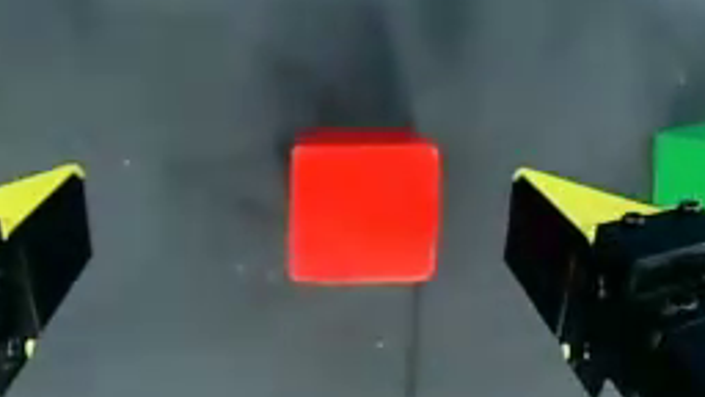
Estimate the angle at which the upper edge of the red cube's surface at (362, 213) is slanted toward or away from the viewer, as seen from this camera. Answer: 16 degrees toward the viewer
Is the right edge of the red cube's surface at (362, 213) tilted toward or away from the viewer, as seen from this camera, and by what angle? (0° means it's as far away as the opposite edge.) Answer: 3 degrees away from the viewer
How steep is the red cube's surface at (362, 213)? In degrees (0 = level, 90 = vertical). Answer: 2 degrees
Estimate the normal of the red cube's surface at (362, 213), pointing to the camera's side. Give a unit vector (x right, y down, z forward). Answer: (0.04, 0.25, -0.97)
